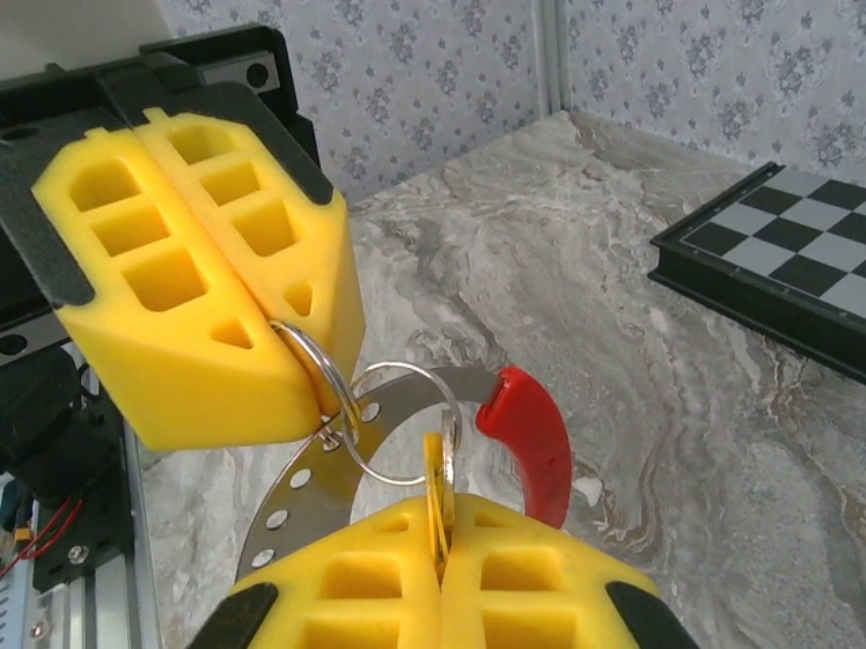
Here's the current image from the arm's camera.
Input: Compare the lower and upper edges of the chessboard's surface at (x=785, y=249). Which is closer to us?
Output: the lower edge
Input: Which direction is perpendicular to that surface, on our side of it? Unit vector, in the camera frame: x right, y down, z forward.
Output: [-0.21, -0.73, -0.65]
